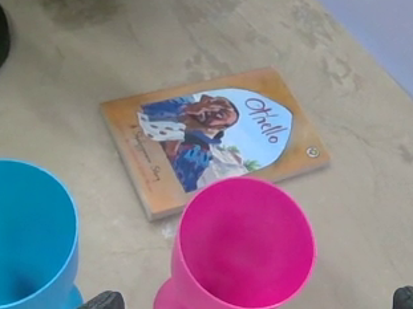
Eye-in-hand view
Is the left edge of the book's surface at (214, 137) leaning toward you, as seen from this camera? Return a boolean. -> true
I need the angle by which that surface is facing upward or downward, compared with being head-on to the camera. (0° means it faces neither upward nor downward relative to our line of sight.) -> up by 37 deg
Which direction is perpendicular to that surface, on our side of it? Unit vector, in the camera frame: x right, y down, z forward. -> (0.19, -0.57, -0.80)
